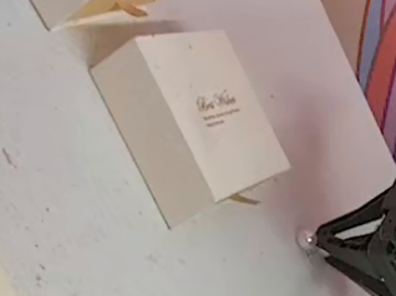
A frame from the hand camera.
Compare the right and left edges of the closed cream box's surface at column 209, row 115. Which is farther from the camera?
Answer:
the right edge
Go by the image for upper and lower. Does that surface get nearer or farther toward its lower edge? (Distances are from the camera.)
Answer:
nearer
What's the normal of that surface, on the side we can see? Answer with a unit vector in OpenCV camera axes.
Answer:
(0.71, -0.44, -0.55)
